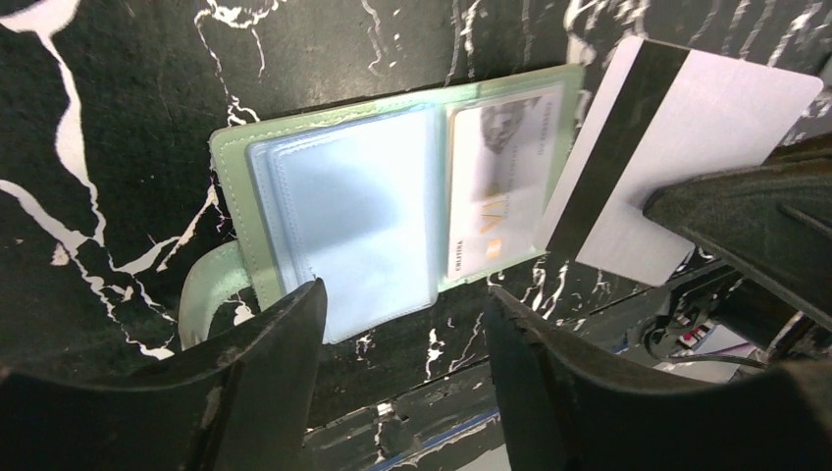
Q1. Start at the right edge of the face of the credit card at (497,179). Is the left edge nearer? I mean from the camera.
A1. Yes.

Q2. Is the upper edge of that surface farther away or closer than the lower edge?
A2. Closer.

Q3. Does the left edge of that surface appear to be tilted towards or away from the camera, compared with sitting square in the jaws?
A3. Towards.

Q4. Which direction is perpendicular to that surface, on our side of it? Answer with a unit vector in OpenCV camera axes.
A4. (0.48, 0.50, -0.72)

